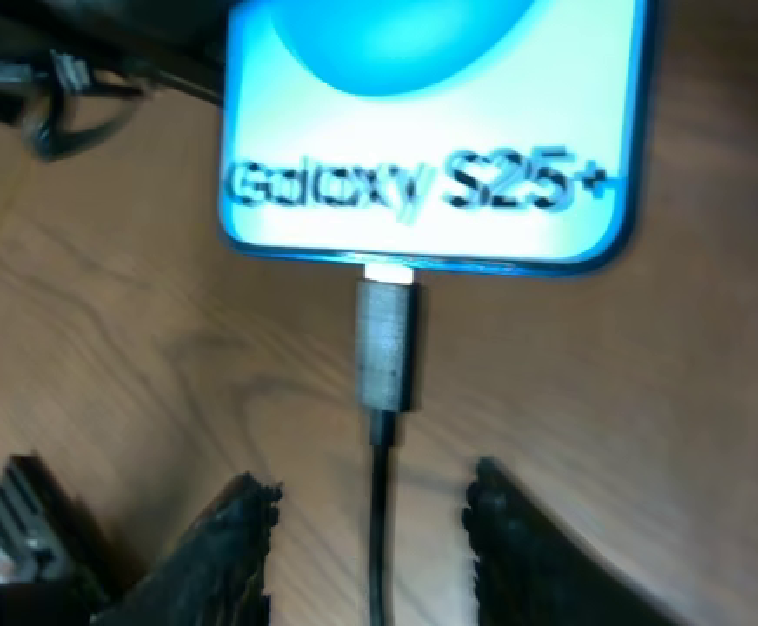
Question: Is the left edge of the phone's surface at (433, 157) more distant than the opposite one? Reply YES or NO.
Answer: YES

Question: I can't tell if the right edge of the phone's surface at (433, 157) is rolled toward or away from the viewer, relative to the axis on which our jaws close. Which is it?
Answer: Toward the viewer

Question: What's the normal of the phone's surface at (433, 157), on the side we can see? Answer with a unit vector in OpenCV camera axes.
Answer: [-0.46, 0.01, -0.89]

